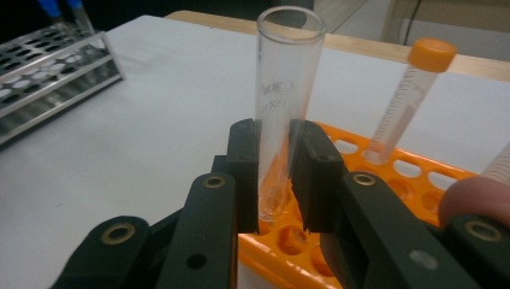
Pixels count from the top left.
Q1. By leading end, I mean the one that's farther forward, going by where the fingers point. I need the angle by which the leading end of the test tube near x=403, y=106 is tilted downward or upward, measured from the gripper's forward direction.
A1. 63° downward

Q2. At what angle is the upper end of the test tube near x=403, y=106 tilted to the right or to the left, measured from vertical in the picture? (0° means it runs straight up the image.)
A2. 28° to the right

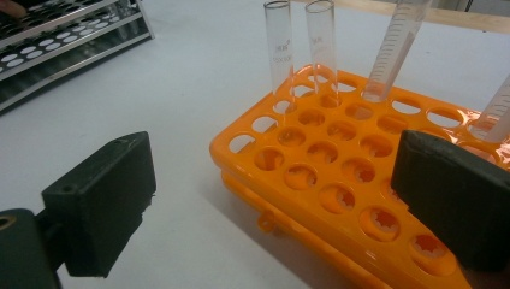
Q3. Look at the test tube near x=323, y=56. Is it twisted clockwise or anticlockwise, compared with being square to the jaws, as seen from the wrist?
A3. anticlockwise

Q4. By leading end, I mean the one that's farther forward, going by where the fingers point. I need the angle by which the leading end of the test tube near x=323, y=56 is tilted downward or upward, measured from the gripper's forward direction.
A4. 59° downward

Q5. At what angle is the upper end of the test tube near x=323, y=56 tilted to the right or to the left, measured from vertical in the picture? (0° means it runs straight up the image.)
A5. 6° to the left

